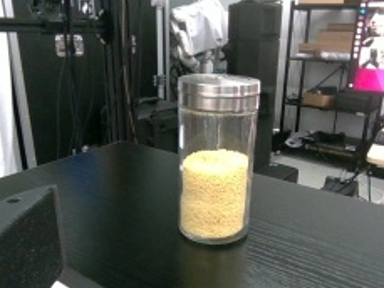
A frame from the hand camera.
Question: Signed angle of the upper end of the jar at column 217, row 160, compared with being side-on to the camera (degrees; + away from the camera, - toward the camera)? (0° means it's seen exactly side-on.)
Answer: -22

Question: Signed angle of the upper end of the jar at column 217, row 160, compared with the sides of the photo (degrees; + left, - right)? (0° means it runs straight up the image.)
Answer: -2

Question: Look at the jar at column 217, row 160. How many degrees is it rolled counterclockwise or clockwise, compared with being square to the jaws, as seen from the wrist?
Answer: Clockwise by 1 degree

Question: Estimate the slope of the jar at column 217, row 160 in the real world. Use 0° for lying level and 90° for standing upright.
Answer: 89 degrees

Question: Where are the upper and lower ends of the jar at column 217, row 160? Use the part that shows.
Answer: column 220, row 74 and column 214, row 243

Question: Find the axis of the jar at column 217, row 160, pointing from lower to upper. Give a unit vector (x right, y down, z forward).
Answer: (0.01, -0.95, -0.31)

